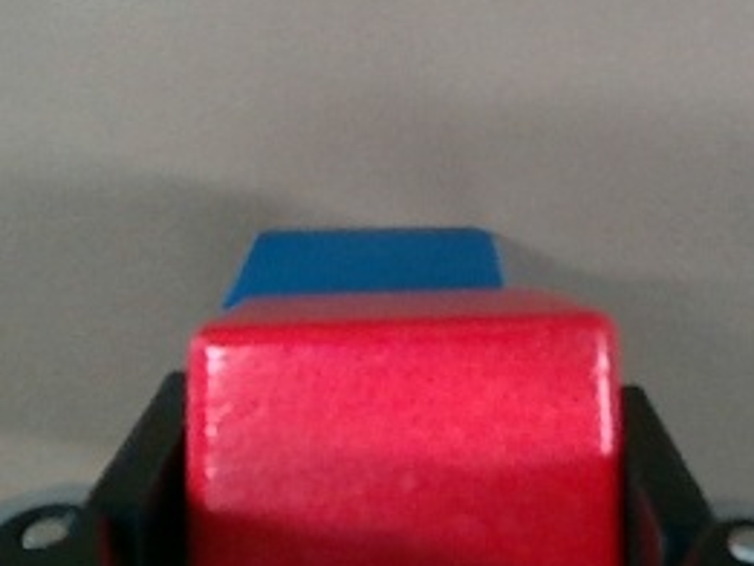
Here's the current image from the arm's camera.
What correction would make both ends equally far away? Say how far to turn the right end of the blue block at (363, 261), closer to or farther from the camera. Turn it 5 deg closer to the camera.
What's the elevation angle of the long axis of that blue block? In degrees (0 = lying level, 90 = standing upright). 8 deg.
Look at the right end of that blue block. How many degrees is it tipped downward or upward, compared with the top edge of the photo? 2 deg up.
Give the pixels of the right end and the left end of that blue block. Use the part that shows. (500, 256) and (223, 266)
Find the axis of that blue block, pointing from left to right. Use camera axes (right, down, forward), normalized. x=0.99, y=-0.03, z=0.10
